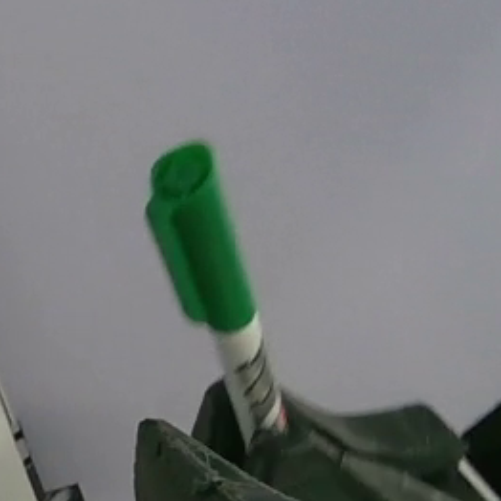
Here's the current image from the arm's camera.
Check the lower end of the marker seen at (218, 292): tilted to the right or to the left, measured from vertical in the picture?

Right.

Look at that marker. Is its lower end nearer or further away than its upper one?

Further away.

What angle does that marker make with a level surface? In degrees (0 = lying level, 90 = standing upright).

9°.

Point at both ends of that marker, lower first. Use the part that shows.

(273, 435) and (164, 153)

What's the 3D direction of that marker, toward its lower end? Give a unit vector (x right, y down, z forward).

[0.20, 0.62, 0.76]

